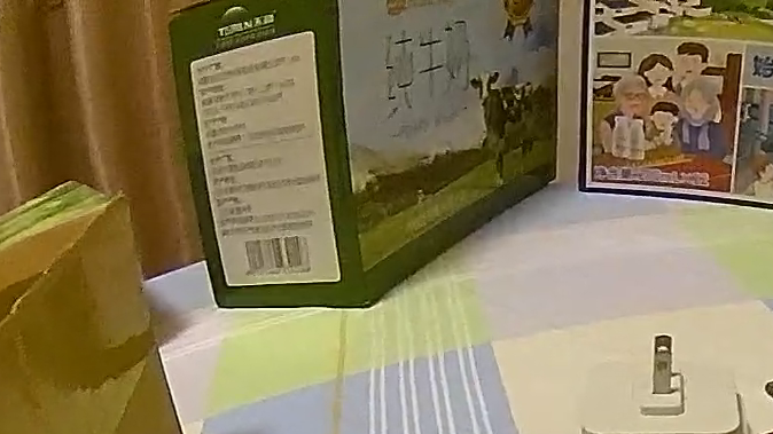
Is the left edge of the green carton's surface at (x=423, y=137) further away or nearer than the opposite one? Nearer.
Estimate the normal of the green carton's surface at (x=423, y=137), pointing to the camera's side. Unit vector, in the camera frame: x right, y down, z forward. x=0.83, y=0.01, z=-0.56
